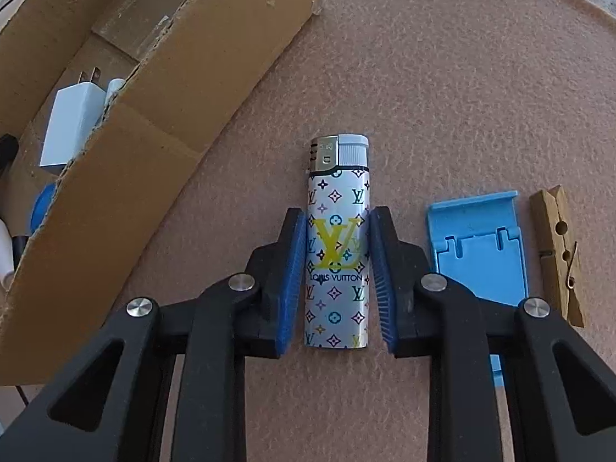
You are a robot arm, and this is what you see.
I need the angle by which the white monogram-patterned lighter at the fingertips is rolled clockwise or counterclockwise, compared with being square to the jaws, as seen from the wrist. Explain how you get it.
Ends: upper (338,134); lower (336,348)
Axis, lower to upper (right, down, forward): x=0.02, y=-1.00, z=0.03
Fingers: x=0.08, y=-0.53, z=0.85
Result: 0°.
